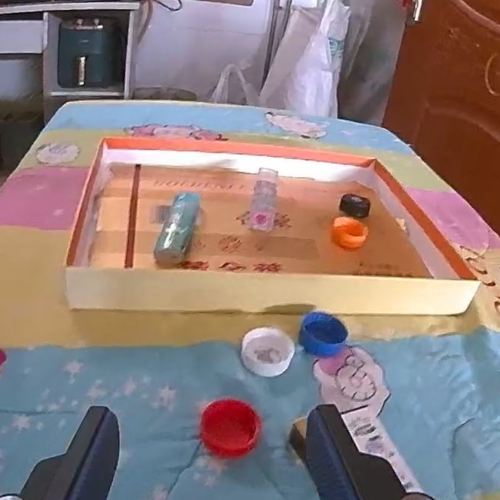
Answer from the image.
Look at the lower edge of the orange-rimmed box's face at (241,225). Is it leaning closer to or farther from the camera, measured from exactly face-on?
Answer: Closer
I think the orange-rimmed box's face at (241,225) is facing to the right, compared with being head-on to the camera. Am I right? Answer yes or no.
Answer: Yes
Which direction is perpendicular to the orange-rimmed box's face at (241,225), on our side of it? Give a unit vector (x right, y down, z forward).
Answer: x=0.16, y=-0.81, z=-0.56
